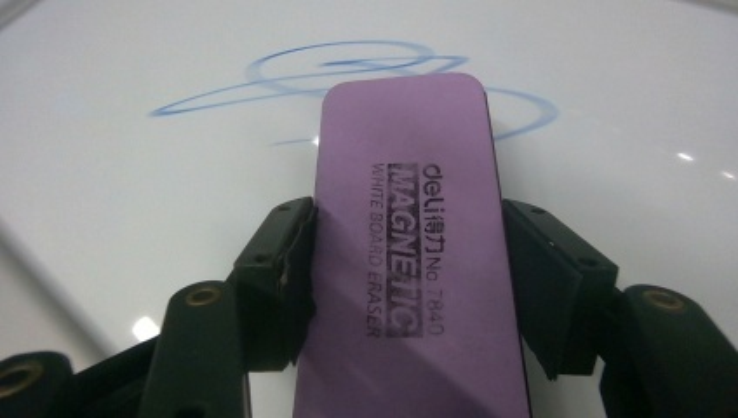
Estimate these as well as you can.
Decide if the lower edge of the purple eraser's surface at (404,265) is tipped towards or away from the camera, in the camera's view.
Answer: Towards the camera.
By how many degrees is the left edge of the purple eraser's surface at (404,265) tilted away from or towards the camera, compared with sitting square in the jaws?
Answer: Away from the camera by 7 degrees.
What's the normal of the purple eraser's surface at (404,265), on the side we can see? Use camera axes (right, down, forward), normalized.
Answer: x=-0.11, y=-0.35, z=-0.93
